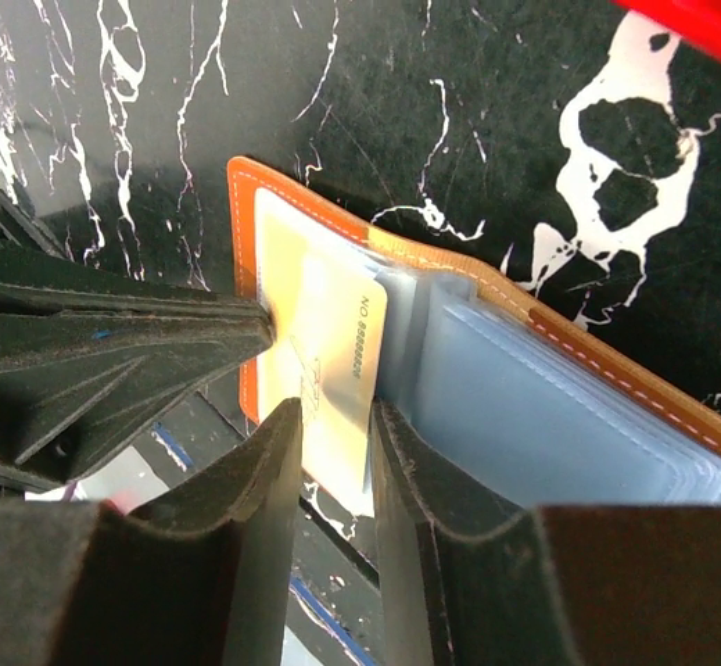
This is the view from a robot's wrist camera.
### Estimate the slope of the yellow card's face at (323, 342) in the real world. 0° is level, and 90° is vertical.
7°

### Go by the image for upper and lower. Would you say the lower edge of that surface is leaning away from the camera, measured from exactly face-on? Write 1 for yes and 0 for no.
1

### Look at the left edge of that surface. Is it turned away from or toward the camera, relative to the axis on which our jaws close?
Away

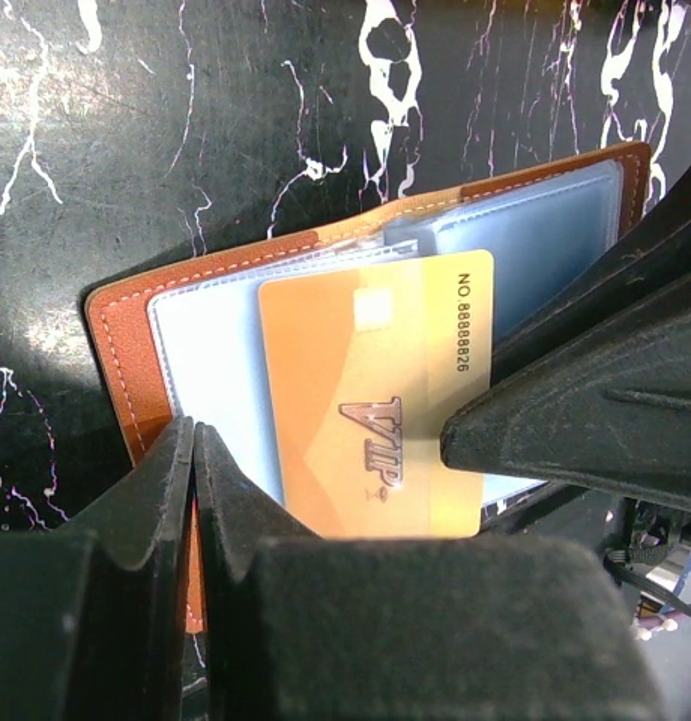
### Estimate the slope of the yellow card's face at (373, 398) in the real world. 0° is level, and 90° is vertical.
41°

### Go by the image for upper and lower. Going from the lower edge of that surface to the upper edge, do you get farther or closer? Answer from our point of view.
Closer

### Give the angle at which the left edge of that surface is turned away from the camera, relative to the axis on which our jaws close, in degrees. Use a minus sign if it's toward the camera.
7

